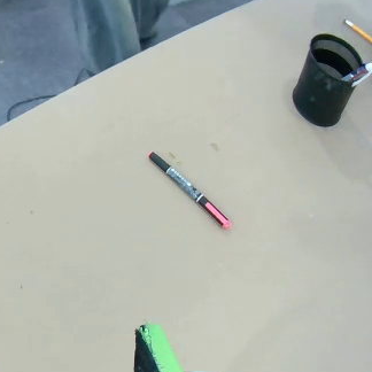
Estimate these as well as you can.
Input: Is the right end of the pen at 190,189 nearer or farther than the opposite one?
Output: Nearer.
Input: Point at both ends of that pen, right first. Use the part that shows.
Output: 230,227 and 149,153
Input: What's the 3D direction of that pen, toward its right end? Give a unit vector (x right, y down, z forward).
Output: (0.72, 0.64, -0.27)
